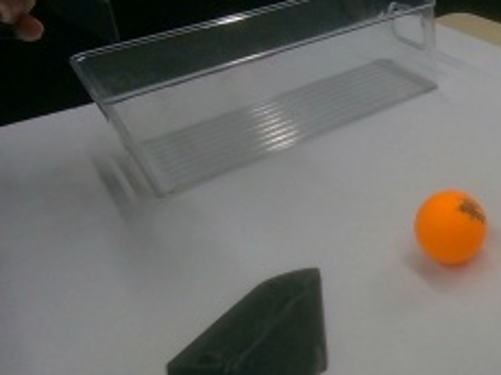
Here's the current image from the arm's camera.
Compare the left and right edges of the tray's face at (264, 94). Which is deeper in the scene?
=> Right
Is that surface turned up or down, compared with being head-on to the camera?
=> Down
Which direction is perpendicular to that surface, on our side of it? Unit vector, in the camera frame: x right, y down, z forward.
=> [0.38, 0.52, -0.77]
